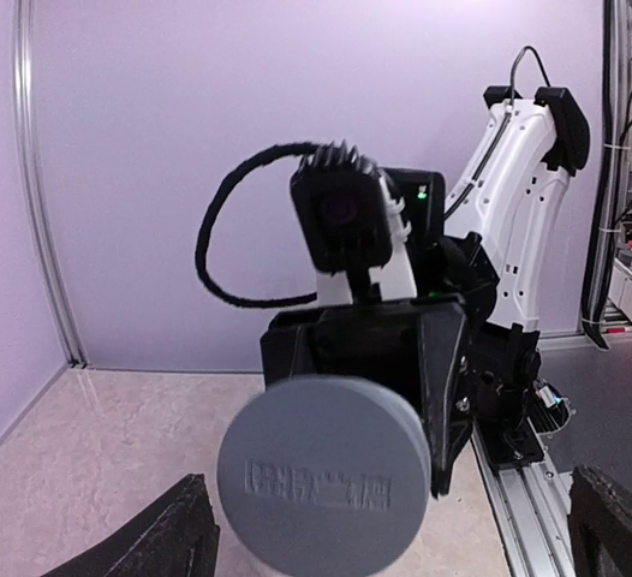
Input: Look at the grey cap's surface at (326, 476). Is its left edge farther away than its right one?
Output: yes
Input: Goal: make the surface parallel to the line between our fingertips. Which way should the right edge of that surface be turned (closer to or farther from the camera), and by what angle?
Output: turn it 5° farther from the camera
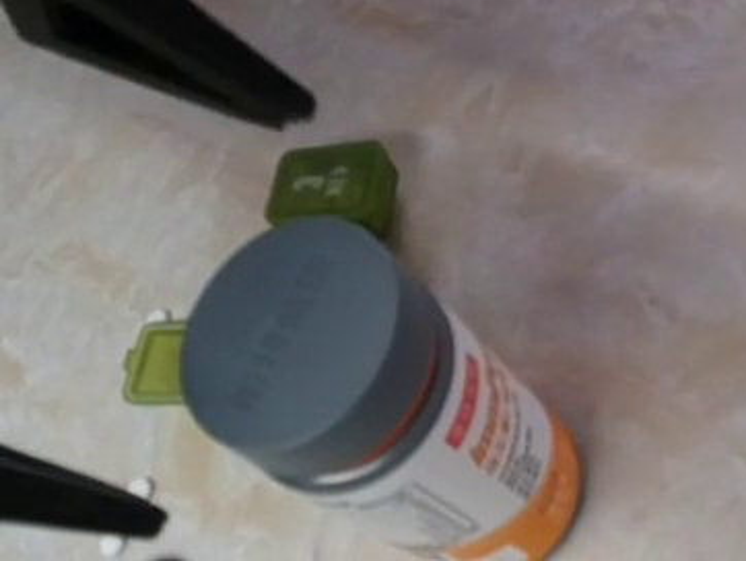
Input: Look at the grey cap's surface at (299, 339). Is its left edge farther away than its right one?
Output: yes
